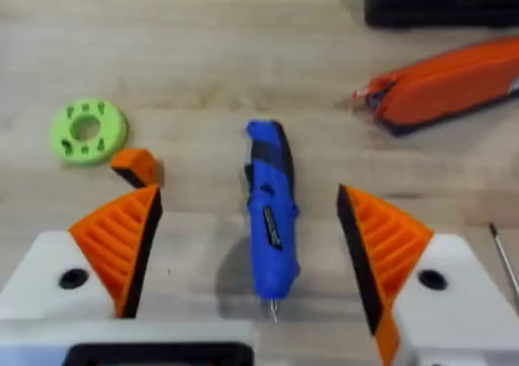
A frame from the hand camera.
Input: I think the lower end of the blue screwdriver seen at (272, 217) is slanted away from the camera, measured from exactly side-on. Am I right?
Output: no
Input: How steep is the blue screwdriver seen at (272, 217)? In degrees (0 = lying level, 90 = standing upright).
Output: 2 degrees
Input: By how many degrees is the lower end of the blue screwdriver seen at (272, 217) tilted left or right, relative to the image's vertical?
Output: right by 1 degree
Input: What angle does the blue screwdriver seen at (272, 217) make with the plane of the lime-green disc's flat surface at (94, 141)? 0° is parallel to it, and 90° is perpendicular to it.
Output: 1 degree
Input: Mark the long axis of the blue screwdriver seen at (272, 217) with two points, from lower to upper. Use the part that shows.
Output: (274, 321) and (270, 119)
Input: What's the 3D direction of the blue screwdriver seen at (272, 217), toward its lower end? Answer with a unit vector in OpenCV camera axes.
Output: (0.01, 0.95, -0.32)
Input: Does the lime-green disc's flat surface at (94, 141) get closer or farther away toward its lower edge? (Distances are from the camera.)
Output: closer
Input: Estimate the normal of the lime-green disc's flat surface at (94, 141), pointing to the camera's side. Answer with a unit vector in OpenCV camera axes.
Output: (-0.02, -0.31, -0.95)
